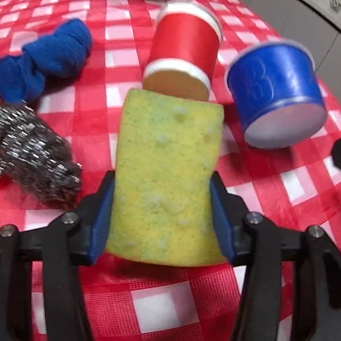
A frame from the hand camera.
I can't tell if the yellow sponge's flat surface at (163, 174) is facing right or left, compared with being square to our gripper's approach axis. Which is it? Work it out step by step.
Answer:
Normal (right, down, forward): x=0.21, y=-0.17, z=-0.96
Fingers: x=-0.06, y=-0.48, z=0.88
Result: right
